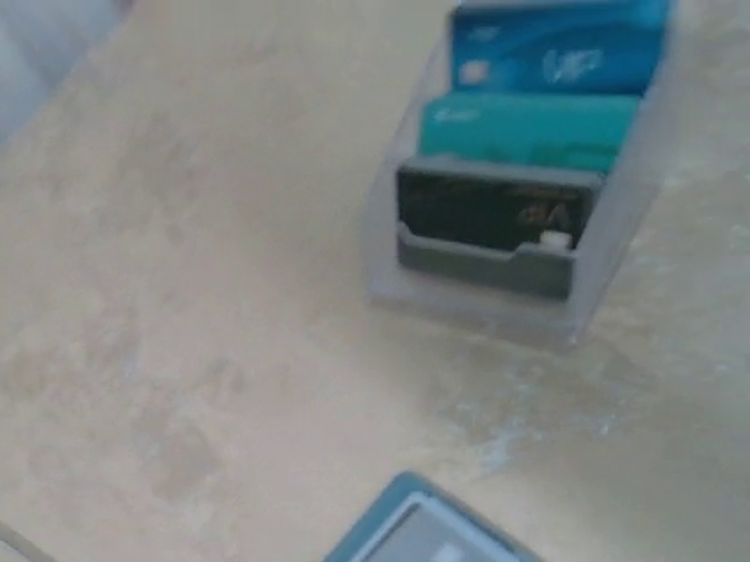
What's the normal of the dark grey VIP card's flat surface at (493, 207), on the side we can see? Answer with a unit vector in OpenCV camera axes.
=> [-0.50, 0.30, -0.81]
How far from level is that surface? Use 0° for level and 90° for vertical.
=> 54°.
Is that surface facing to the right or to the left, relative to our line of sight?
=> To the left.
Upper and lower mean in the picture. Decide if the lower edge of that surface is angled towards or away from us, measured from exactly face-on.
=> Away from us.
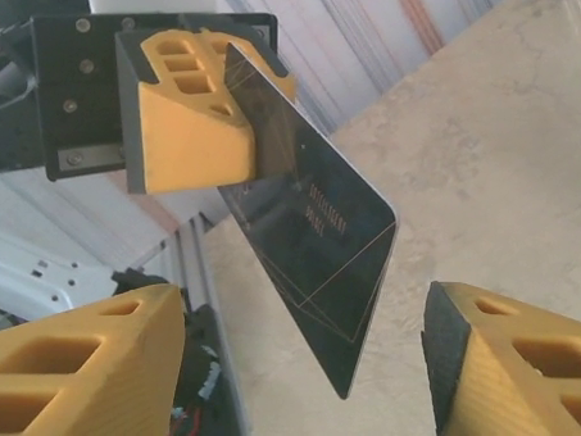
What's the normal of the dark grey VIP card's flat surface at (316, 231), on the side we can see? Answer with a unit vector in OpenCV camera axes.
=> [-0.89, 0.19, -0.42]
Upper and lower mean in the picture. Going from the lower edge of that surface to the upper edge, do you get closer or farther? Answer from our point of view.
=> Closer.
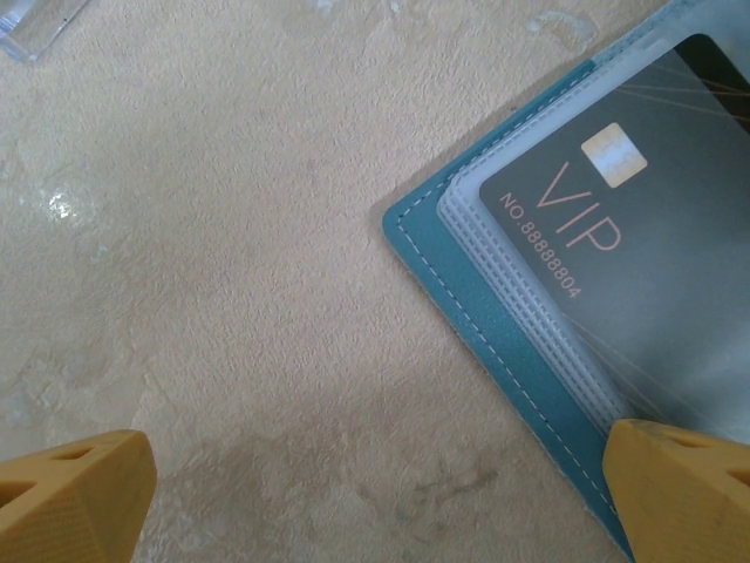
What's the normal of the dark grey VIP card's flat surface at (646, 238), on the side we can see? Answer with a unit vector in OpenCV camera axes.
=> [-0.15, -0.04, -0.99]
